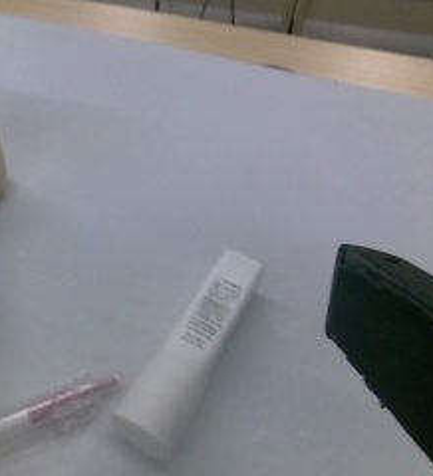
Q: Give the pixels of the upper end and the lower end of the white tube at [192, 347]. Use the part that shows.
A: [246, 255] and [134, 444]
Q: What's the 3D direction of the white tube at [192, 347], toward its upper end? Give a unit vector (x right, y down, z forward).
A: [0.41, -0.64, 0.65]
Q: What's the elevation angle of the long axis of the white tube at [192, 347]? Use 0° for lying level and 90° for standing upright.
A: 2 deg.
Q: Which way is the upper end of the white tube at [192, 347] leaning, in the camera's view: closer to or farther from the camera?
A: Farther from the camera.
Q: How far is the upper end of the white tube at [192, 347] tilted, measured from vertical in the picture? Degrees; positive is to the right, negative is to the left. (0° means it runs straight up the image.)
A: 31
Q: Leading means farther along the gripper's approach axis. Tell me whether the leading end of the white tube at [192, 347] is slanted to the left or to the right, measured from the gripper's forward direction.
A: To the right.
